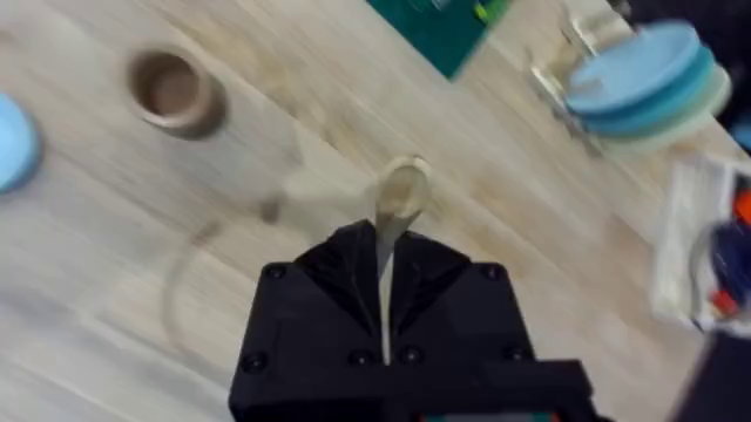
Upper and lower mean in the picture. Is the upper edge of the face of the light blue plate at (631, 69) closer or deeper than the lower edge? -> Deeper.
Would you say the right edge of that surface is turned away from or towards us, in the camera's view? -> Towards.
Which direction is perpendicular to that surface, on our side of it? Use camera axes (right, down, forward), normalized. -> (-0.61, -0.62, -0.49)
